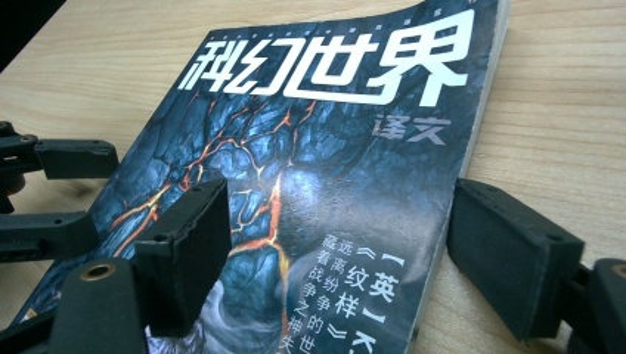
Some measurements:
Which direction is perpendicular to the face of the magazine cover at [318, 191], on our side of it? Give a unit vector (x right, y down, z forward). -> x=-0.41, y=-0.45, z=-0.80
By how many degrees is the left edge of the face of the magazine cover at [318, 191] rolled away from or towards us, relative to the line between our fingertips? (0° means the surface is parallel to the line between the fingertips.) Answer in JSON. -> {"direction": "away", "degrees": 25}
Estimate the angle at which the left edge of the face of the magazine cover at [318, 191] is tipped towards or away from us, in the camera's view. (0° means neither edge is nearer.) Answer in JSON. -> {"direction": "away", "degrees": 26}
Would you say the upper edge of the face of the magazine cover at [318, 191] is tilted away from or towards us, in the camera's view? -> Away
